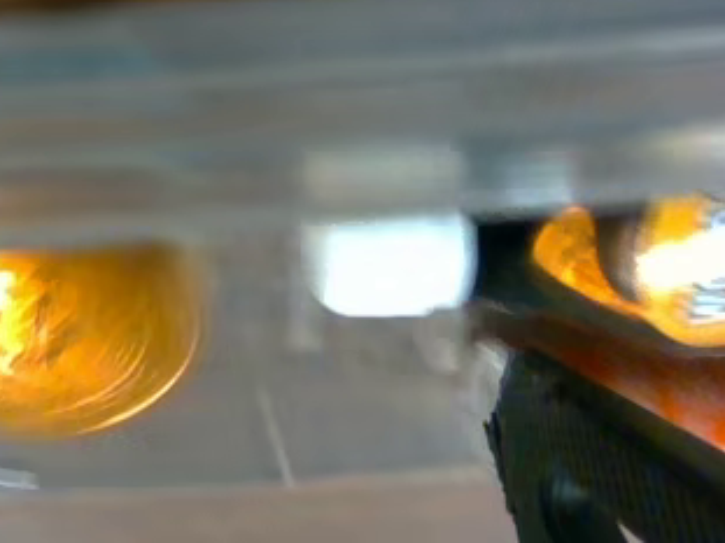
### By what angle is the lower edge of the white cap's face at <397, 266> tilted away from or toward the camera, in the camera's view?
Away from the camera by 34 degrees.

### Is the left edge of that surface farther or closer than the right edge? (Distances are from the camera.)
Closer.

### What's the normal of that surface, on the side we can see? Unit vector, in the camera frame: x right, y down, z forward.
x=0.10, y=0.56, z=-0.82

